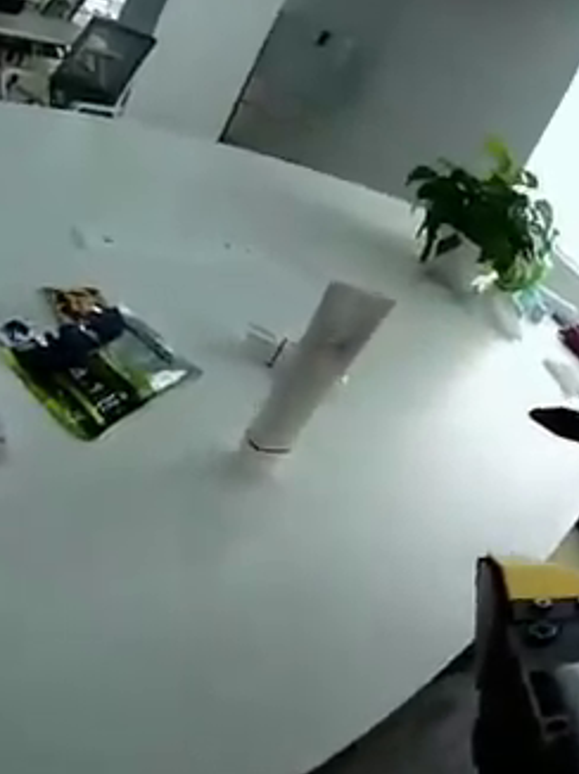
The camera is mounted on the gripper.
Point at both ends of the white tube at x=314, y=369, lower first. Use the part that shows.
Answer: x=258, y=453 and x=368, y=284
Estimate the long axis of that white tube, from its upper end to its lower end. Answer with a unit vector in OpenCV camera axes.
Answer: (-0.46, 0.72, 0.51)
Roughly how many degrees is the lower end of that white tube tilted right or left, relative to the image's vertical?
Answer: 33° left
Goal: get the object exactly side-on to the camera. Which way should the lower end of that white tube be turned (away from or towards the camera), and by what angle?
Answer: turn it 29° towards the camera
